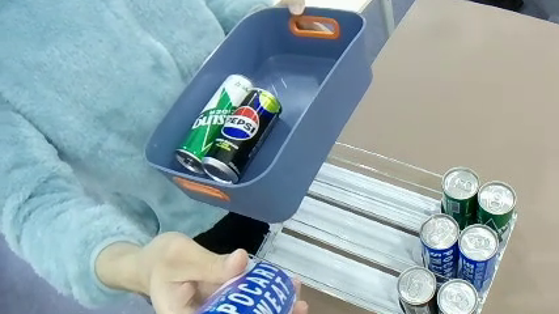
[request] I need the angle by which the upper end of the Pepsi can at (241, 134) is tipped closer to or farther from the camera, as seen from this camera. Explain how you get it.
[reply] Ends: upper (269, 91); lower (214, 178)
Axis, lower to upper (right, down, forward): x=0.45, y=-0.79, z=0.43
Result: Farther by 25 degrees
